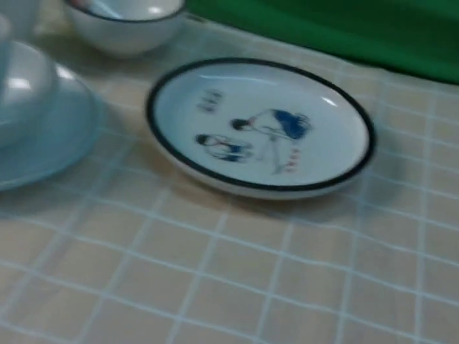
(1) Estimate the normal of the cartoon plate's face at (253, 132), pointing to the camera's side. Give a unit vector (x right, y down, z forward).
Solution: [0.15, -0.76, -0.63]
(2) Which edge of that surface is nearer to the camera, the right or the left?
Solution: Left.
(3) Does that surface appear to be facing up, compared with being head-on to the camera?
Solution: Yes.
